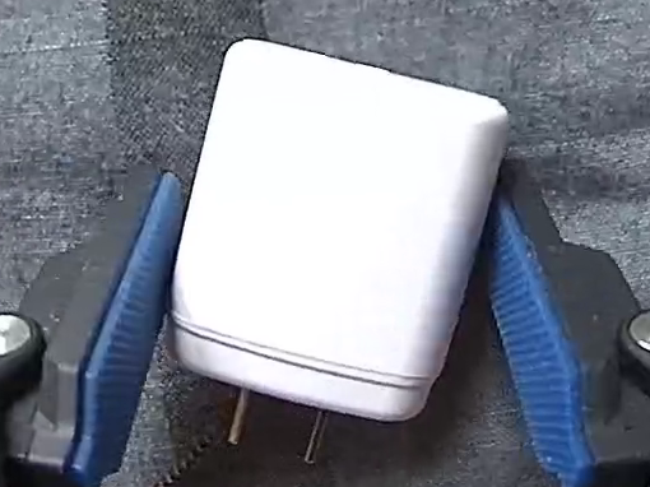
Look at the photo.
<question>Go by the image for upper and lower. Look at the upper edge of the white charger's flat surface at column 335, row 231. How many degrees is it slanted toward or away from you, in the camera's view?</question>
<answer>8 degrees toward</answer>
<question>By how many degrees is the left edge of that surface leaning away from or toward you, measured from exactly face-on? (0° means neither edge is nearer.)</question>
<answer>4 degrees away</answer>
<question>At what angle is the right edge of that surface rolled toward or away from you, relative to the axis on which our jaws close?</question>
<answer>4 degrees toward</answer>
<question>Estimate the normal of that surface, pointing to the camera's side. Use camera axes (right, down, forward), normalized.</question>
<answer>x=-0.08, y=0.16, z=-0.98</answer>
